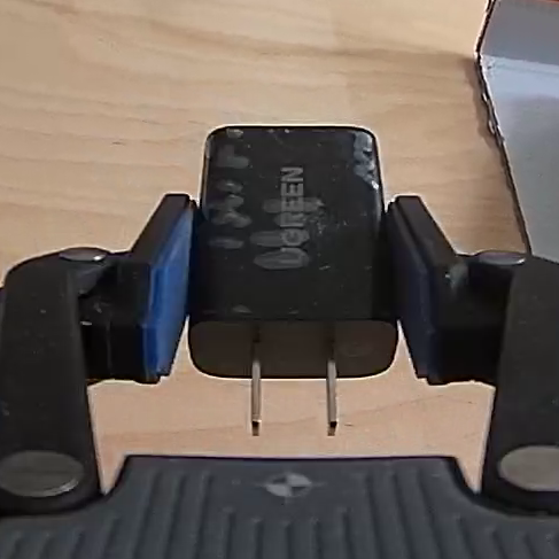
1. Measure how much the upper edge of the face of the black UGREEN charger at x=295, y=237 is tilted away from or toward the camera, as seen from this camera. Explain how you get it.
Normal (right, down, forward): [-0.04, -0.52, -0.85]
Result: 34° away.
